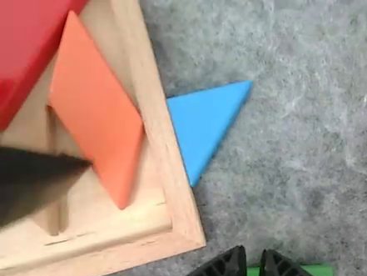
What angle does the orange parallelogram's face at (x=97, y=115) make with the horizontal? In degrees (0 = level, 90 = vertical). 6 degrees
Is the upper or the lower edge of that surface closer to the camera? the lower edge
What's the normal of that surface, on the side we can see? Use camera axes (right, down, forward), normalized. (-0.03, -0.12, -0.99)
